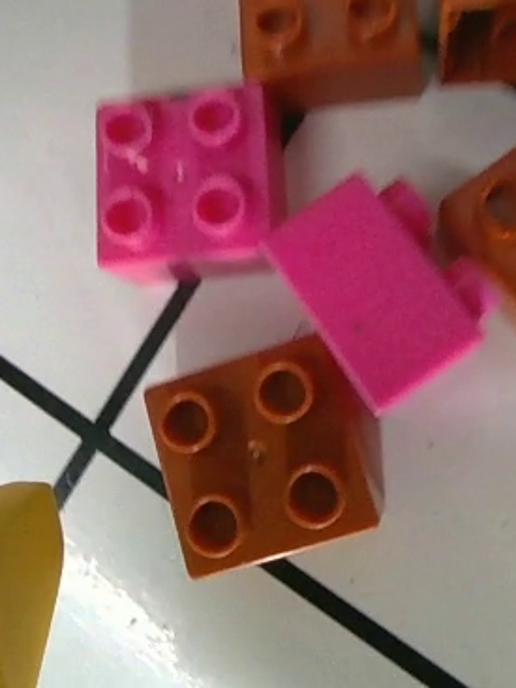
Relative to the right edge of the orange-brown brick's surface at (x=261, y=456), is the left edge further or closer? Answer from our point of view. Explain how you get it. Normal (right, down, forward): [-0.21, -0.15, -0.97]
Result: further
